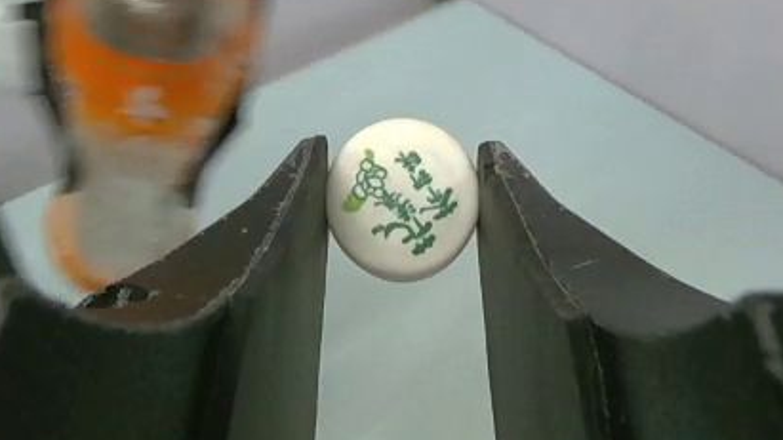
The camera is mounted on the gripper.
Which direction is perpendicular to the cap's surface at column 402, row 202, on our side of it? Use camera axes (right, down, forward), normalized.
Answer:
x=0.01, y=-0.04, z=-1.00
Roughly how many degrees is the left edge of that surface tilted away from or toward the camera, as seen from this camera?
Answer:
2° toward
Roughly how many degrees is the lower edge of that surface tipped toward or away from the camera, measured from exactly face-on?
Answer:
4° toward
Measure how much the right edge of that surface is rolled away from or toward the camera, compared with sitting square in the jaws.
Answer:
3° away
